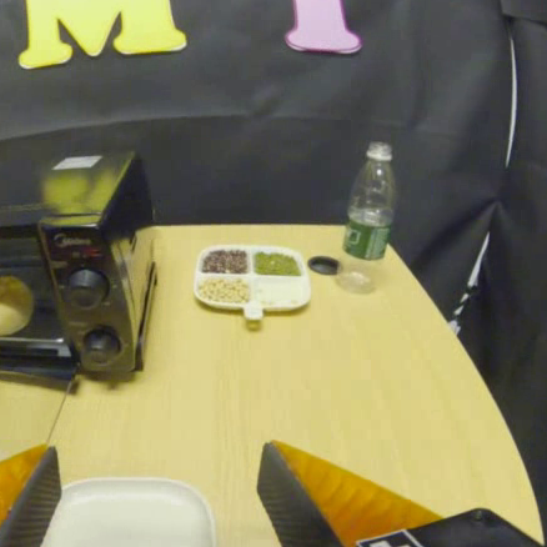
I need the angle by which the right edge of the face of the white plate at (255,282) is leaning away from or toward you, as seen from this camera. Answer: Away by 6 deg.
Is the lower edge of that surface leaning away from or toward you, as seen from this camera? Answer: Toward.
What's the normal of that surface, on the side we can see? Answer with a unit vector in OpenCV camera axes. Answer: x=0.09, y=-0.80, z=-0.59
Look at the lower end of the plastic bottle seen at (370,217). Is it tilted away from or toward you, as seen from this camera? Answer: Away.
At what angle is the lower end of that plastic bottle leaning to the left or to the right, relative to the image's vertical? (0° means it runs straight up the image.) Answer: Left by 9 deg.
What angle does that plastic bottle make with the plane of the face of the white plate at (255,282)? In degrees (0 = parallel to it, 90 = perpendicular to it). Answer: 74 deg.
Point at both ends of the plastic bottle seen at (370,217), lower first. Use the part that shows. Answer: (355,292) and (378,142)
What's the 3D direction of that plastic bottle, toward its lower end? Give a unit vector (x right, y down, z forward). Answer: x=-0.12, y=0.93, z=0.35
